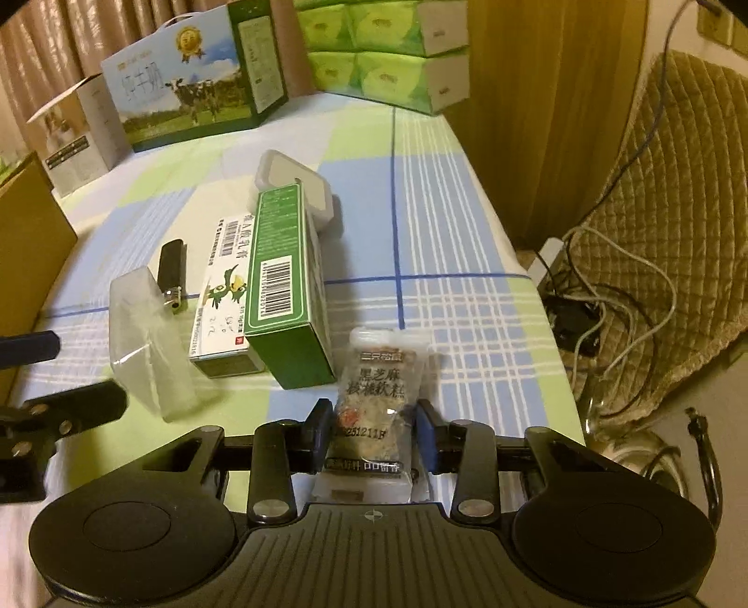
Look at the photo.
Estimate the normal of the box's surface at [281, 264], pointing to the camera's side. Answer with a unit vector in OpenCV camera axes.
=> [-0.07, -0.61, -0.79]
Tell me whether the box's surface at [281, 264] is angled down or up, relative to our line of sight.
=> Up
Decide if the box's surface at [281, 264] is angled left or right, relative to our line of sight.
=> Left
